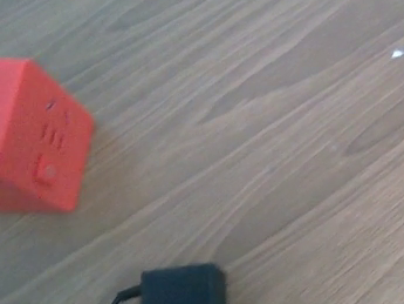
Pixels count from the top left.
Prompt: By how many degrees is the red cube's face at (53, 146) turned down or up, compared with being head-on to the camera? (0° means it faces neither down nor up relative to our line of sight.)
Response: 0 deg

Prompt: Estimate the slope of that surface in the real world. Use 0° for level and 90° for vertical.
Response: 90 deg

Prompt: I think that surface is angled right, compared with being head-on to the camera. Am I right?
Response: Yes

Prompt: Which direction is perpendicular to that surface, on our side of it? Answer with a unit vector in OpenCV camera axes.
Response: (0.94, 0.02, -0.33)

